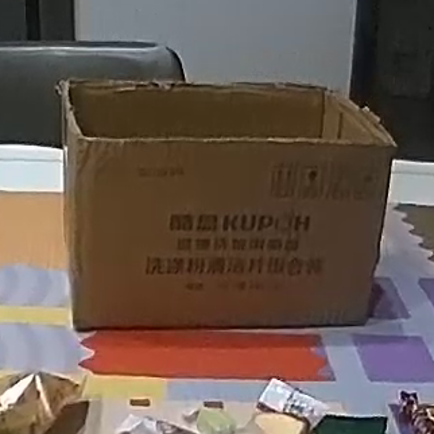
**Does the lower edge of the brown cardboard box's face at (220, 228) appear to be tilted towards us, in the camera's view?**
no

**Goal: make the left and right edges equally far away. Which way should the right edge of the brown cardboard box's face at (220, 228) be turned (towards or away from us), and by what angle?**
turn it 12° towards us

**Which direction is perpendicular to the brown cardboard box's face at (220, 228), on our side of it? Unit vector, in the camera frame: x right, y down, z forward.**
(0.19, 0.43, -0.88)

